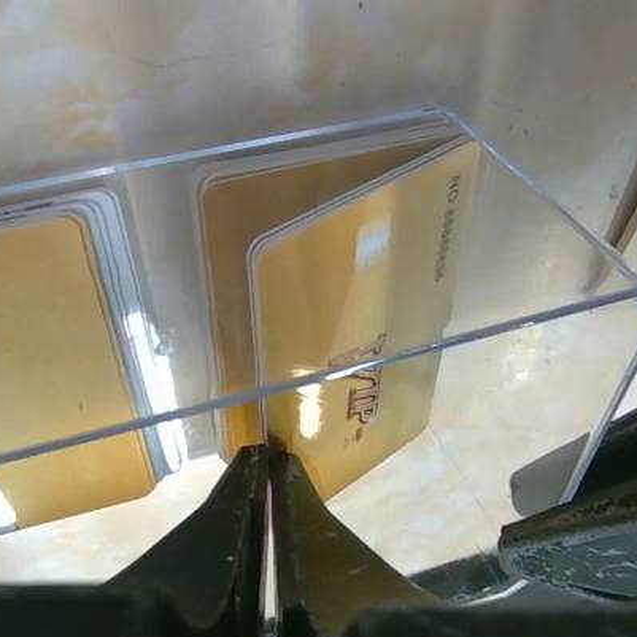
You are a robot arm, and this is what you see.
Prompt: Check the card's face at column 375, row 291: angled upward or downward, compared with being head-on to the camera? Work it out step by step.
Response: Normal (right, down, forward): x=0.41, y=0.31, z=-0.86
Result: Downward

